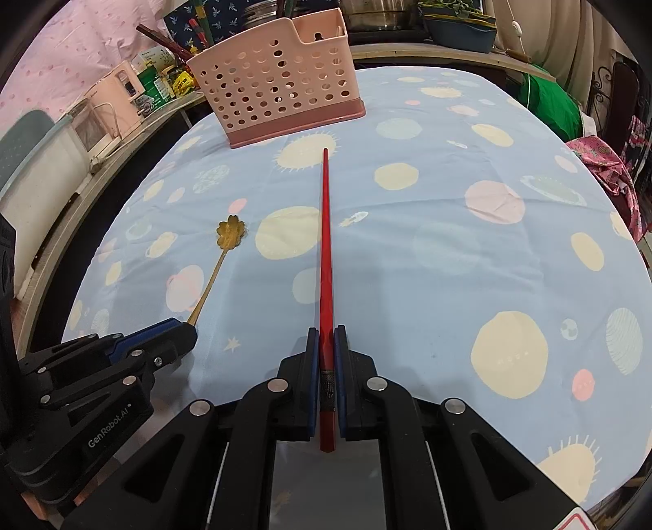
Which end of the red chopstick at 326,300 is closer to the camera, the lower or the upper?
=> the lower end
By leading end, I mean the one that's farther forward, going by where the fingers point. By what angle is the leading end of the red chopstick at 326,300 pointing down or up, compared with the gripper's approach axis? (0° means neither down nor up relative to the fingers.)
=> up by 40 degrees
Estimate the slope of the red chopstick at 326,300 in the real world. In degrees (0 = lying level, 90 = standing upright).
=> 2 degrees
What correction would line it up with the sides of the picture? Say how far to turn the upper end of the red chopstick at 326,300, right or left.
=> 0 degrees
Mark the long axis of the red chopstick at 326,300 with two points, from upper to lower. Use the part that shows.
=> 325,148 and 327,451
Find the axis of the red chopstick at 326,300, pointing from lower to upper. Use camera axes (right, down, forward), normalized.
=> x=0.00, y=-0.80, z=0.60
